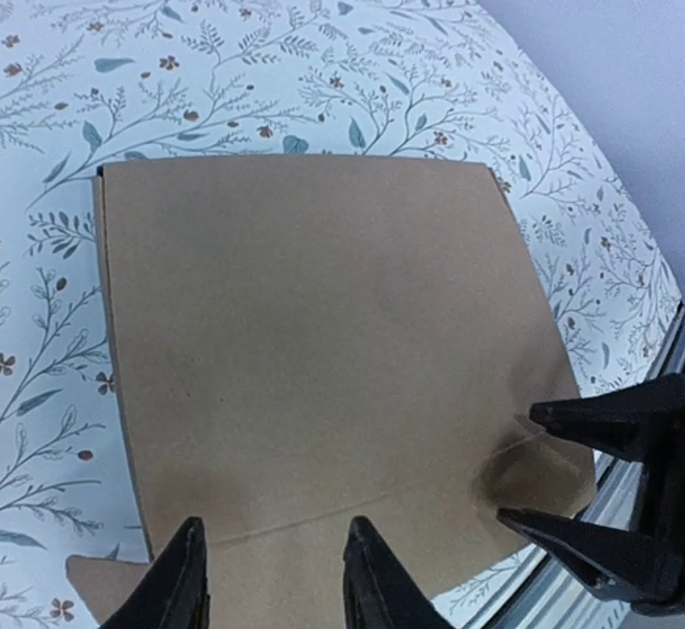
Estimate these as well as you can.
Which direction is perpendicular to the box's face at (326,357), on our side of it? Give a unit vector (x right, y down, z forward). x=0.38, y=-0.36, z=-0.85
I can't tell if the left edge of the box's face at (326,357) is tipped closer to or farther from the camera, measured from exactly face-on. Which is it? closer to the camera
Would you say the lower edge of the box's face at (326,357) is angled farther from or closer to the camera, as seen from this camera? closer to the camera
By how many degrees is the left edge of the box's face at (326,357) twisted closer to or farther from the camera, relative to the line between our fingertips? closer to the camera by 14 degrees
